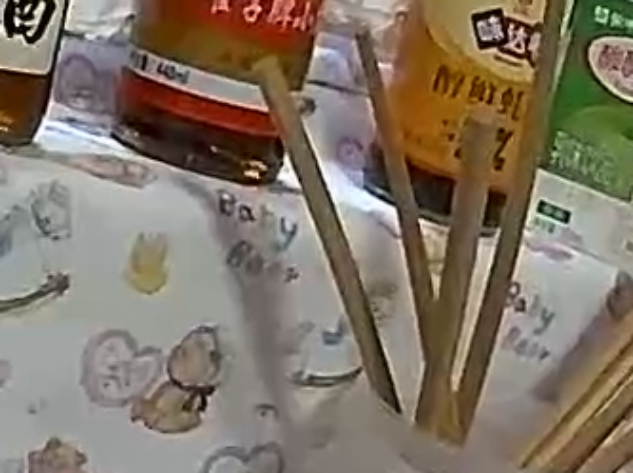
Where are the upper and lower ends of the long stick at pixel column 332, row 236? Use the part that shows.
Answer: column 263, row 59 and column 393, row 415
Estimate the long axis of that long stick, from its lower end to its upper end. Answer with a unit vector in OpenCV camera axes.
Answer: (-0.31, -0.83, -0.46)
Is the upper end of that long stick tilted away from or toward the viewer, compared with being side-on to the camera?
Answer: toward
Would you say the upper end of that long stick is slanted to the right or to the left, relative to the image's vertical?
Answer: left
